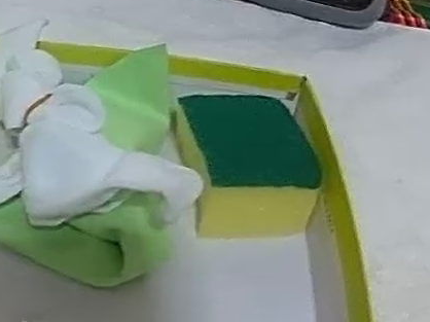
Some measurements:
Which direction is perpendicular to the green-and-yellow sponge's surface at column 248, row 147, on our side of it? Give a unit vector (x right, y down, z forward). [0.19, -0.76, -0.63]
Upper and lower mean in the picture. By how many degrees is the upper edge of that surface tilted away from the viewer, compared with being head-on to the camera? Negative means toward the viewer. 52
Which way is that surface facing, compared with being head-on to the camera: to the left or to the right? right
